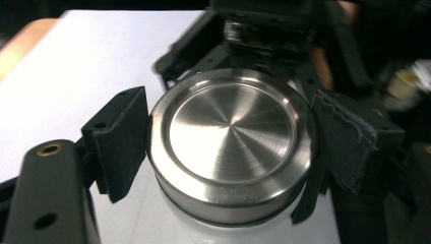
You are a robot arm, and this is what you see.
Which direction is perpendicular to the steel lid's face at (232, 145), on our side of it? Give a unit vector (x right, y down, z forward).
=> x=-0.03, y=-0.56, z=-0.83
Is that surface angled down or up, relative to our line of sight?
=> Up
